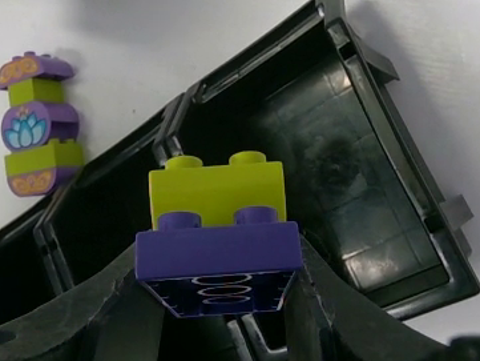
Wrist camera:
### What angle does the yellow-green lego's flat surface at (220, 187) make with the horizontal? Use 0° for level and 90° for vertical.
37 degrees.

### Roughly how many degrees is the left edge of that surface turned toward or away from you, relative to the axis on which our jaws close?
Toward by 2 degrees.

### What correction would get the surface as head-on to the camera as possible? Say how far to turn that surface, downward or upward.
Turn it down by 16 degrees.

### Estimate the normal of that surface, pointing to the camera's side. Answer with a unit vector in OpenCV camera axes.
(0.02, -0.29, -0.96)

